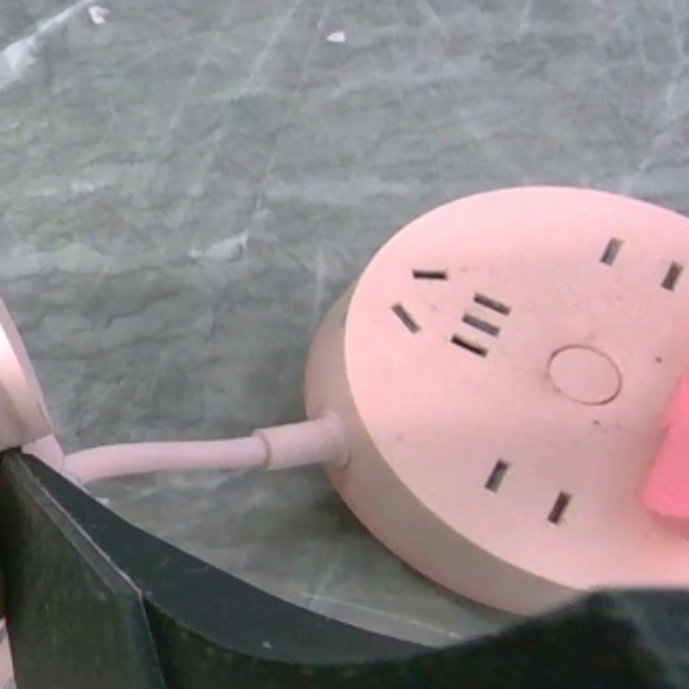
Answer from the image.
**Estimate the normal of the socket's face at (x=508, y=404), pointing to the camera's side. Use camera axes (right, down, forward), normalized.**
x=0.15, y=-0.42, z=-0.89

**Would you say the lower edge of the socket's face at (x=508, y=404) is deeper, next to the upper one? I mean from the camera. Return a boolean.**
false

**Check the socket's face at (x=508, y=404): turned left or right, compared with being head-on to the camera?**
right

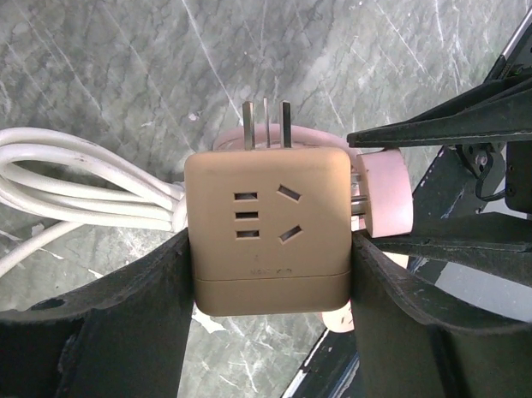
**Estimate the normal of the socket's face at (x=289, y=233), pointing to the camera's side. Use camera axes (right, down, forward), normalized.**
x=-0.03, y=0.15, z=-0.99

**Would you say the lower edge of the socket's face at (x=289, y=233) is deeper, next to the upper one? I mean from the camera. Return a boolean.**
true

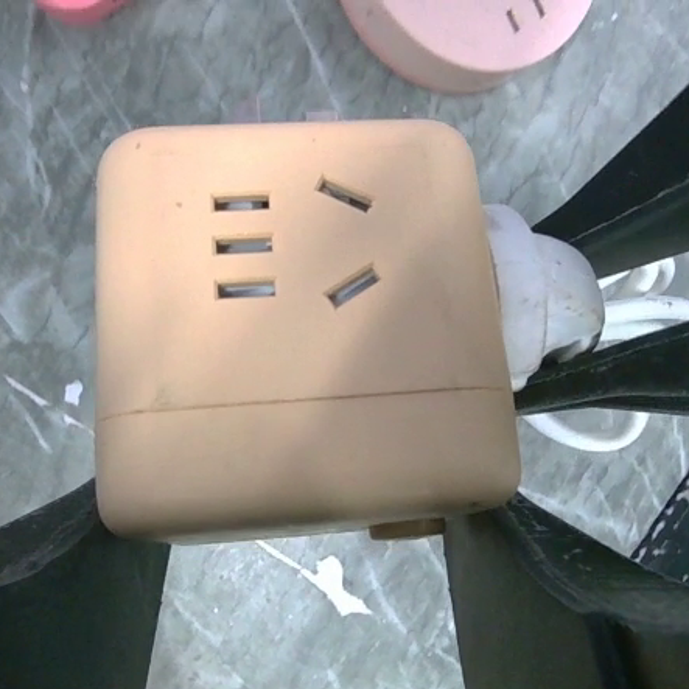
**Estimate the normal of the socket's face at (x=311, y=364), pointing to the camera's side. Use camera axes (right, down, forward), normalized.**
x=0.10, y=-0.28, z=-0.95

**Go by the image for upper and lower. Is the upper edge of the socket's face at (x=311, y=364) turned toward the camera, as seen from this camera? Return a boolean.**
false

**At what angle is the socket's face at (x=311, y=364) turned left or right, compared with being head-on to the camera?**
right by 3 deg

